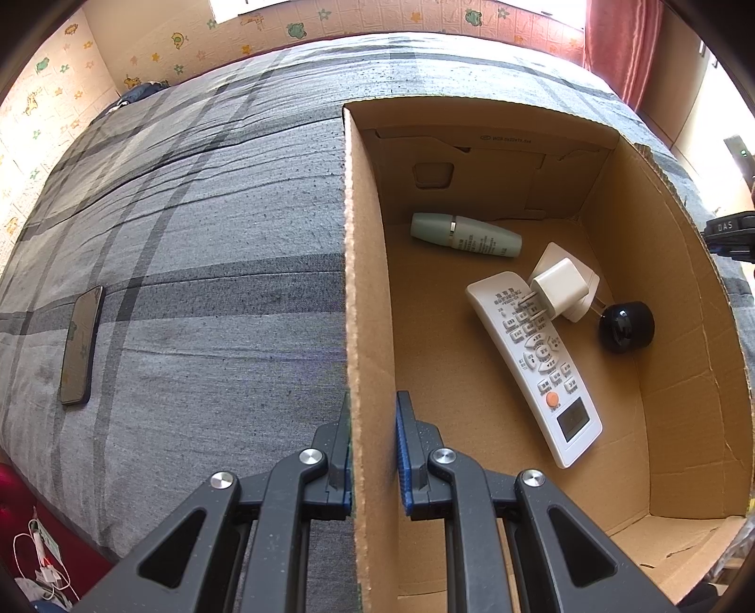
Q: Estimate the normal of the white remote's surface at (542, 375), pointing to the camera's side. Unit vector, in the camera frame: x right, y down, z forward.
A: (0.07, -0.43, -0.90)
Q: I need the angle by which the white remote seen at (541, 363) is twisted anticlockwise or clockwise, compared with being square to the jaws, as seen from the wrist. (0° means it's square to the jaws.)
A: anticlockwise by 31°
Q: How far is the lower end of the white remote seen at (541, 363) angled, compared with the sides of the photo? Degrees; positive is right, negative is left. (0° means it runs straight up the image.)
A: 28
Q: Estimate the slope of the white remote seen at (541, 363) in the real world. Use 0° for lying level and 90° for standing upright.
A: 5°
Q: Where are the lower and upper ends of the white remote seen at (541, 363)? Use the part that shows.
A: (584, 457) and (486, 273)
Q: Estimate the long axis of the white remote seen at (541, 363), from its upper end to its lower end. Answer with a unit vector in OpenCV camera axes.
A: (0.44, 0.82, -0.36)
